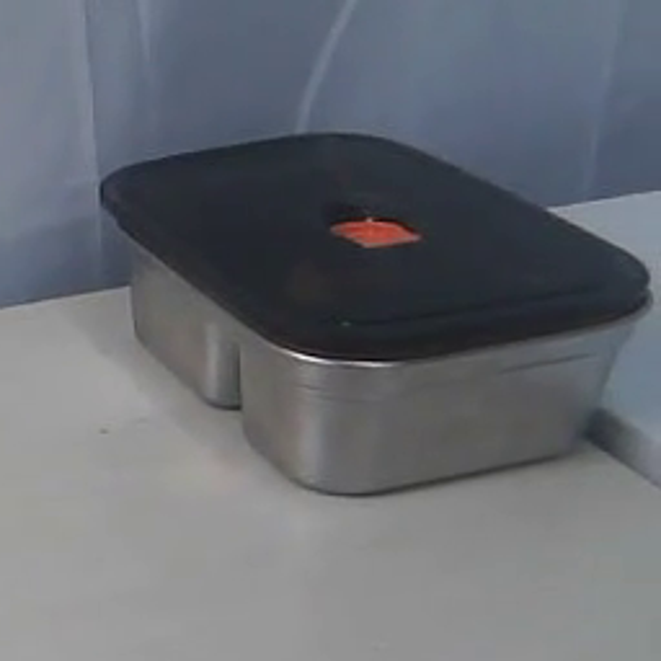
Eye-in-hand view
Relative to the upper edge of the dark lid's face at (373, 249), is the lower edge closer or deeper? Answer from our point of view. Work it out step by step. Normal (right, down, forward): x=0.06, y=-0.91, z=-0.41
Result: Closer.
